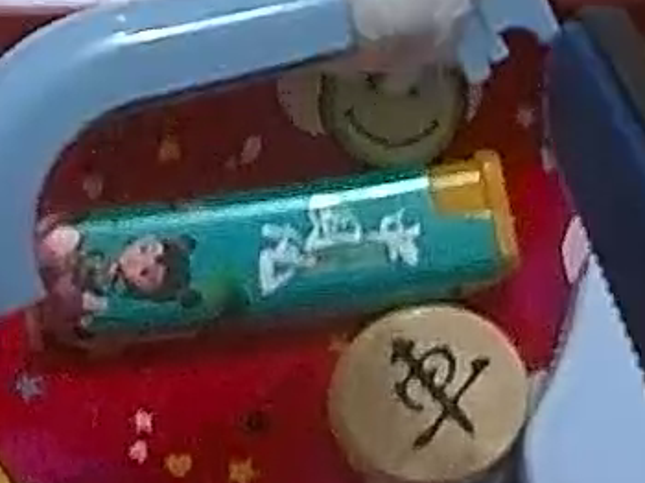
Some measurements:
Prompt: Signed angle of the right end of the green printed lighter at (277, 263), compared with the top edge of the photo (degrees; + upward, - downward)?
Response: 7

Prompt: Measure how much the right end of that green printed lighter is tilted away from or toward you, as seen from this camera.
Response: 3° away.

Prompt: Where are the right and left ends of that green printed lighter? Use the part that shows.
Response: (515, 224) and (38, 285)

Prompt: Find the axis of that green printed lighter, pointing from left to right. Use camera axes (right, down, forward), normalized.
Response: [0.99, -0.14, 0.09]

